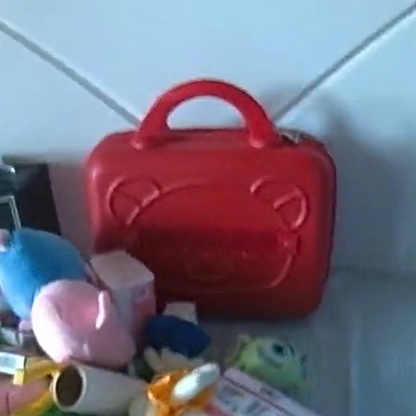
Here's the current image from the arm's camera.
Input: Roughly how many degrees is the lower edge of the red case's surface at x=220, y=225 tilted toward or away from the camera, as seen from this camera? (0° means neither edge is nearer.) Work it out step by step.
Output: Normal (right, down, forward): x=-0.08, y=0.32, z=-0.94
Result: 21° away.
